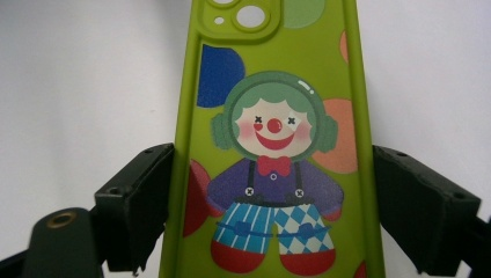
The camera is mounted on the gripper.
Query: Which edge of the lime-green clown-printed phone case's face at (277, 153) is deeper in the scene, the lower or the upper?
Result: the upper edge
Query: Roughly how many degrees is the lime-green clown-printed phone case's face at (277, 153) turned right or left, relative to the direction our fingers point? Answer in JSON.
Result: {"direction": "left", "degrees": 3}
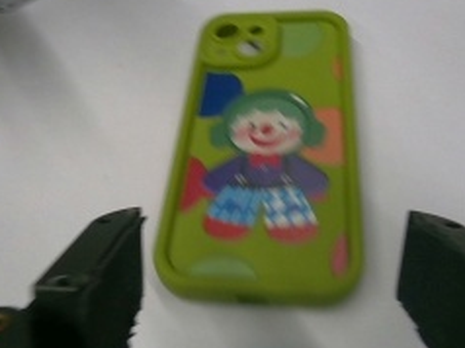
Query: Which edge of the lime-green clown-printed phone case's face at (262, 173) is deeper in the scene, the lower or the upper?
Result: the upper edge
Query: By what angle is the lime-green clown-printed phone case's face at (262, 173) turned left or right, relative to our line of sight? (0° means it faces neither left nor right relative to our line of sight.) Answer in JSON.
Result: {"direction": "left", "degrees": 4}
